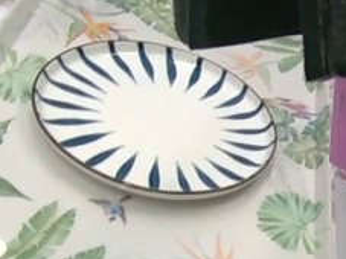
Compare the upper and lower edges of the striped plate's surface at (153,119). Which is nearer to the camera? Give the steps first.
Normal (right, down, forward): x=0.17, y=-0.75, z=-0.64
Result: the lower edge

